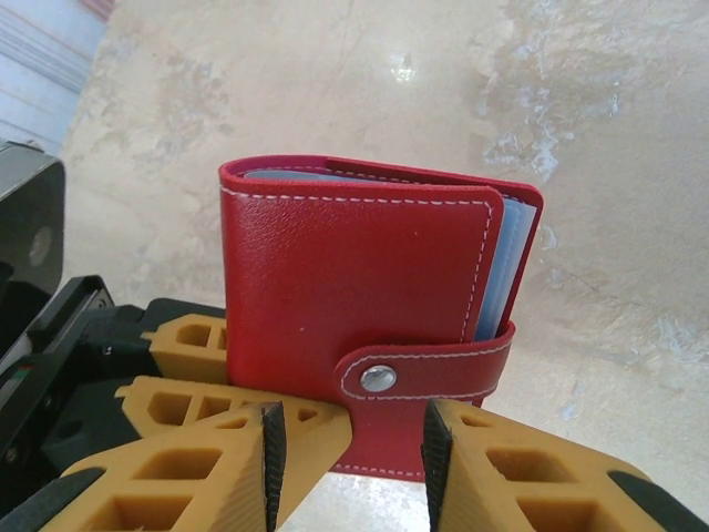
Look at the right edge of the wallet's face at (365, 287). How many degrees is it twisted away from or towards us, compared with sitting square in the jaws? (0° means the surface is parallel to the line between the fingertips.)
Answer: 3 degrees towards us
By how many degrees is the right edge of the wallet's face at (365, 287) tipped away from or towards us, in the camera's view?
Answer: 2 degrees towards us
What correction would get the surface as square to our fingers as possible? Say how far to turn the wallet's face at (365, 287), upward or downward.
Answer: turn it 4 degrees upward
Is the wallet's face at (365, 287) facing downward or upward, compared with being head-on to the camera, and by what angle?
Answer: 33 degrees downward
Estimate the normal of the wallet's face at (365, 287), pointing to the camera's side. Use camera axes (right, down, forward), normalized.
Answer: [-0.05, 0.51, -0.86]
